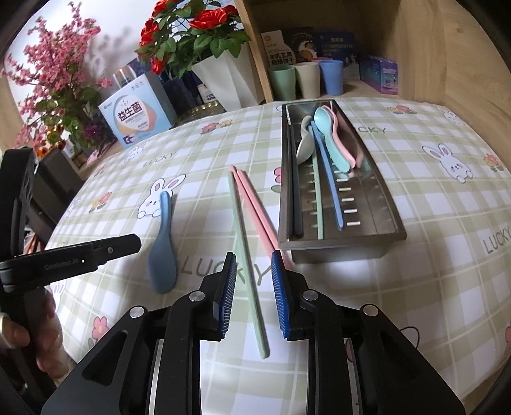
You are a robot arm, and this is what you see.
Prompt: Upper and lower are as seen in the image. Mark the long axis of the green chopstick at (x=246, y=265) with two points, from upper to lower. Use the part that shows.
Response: (x=230, y=171) and (x=265, y=358)

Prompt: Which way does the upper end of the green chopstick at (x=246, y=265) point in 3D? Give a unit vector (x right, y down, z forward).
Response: x=-0.19, y=-0.70, z=0.69

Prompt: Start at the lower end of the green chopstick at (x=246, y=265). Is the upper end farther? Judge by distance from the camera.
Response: Yes

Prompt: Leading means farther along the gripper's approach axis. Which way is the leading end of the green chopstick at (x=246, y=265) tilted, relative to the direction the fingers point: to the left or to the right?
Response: Left

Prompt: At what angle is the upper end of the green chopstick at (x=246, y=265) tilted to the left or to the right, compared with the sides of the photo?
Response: Left by 11 degrees

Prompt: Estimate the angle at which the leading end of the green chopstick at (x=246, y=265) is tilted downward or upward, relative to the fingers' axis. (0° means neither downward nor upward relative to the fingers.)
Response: Up by 32 degrees

